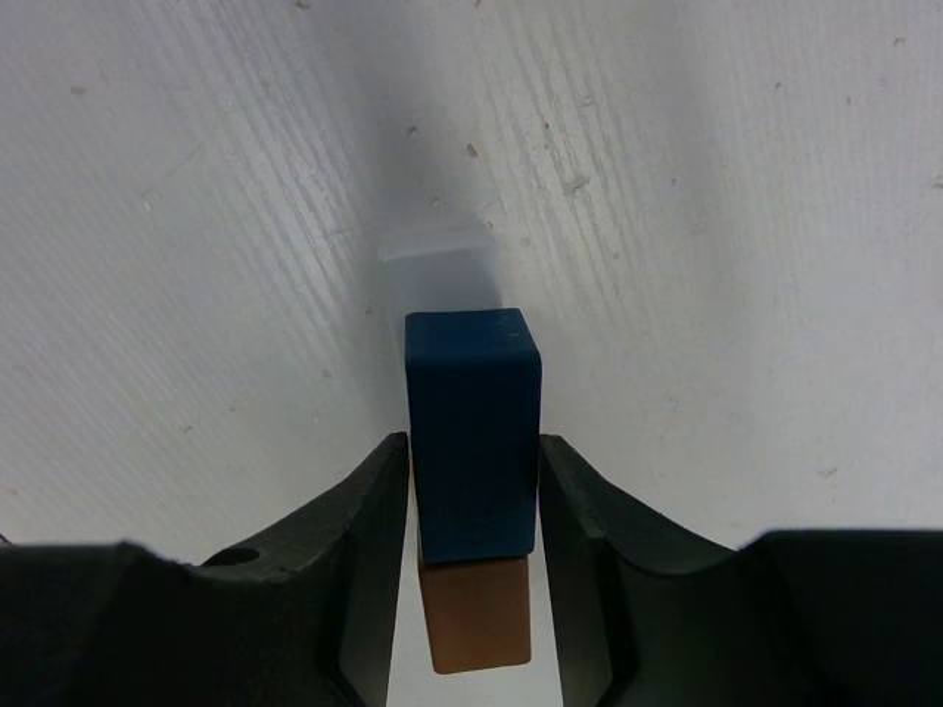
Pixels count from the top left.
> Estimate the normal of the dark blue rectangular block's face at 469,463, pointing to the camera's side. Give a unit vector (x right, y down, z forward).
[0.11, 0.38, -0.92]
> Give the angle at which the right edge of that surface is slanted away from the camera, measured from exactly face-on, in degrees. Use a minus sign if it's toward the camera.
7
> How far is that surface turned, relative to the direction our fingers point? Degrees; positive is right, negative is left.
8
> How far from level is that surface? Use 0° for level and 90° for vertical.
4 deg.
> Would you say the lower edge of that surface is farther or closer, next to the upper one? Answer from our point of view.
Farther.
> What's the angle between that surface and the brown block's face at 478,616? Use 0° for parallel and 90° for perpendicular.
1 deg.
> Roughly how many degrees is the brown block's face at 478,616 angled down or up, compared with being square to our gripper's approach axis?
26 deg up.
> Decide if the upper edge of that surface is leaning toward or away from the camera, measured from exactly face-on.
Toward the camera.
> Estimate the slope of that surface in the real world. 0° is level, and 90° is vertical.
3 deg.
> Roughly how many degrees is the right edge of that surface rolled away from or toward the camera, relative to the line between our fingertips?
6 deg away from the camera.
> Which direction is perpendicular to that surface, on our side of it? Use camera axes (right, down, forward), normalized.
[0.09, 0.39, -0.92]
